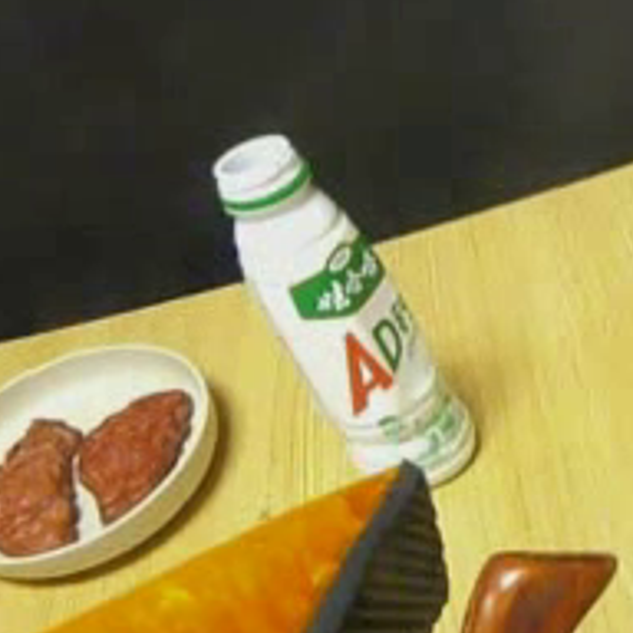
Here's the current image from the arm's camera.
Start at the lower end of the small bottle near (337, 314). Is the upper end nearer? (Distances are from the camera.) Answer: Yes.
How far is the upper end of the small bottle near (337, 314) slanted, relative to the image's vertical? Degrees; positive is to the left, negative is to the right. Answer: 31
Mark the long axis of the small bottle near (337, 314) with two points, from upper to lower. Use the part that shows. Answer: (242, 143) and (443, 479)
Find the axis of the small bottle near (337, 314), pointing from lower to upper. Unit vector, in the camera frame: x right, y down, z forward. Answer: x=-0.41, y=-0.79, z=-0.46
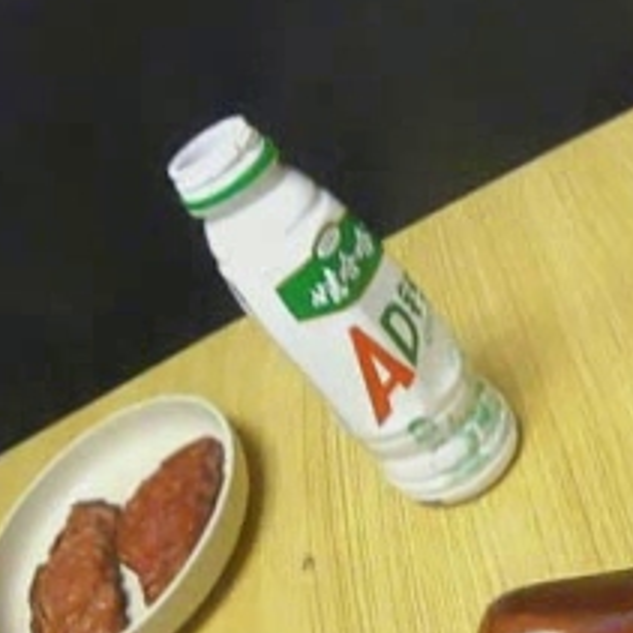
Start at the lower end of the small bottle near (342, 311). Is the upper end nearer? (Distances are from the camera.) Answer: Yes.
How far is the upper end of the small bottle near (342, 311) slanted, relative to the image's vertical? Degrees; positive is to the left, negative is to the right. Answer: 39
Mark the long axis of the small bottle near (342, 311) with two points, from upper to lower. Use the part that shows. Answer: (201, 134) and (489, 486)
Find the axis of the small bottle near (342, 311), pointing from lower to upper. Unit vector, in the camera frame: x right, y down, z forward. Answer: x=-0.55, y=-0.74, z=-0.40
